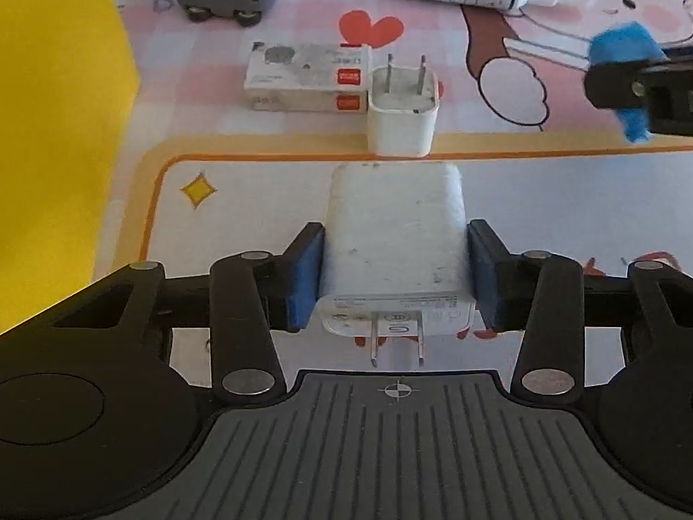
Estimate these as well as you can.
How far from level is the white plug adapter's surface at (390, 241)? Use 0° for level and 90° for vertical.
10 degrees
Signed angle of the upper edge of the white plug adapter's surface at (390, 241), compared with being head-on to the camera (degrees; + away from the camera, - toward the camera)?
35
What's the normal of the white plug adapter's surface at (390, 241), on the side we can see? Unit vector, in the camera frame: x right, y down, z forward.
[-0.11, -0.54, -0.83]
